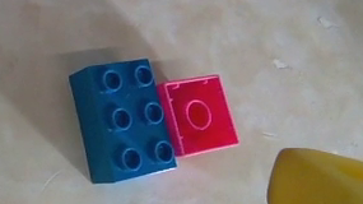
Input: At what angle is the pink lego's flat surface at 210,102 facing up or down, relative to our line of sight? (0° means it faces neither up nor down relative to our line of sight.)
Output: Up by 8°.
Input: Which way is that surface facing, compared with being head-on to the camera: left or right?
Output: Right.
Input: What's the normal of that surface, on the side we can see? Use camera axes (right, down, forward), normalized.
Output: x=0.46, y=-0.12, z=-0.88
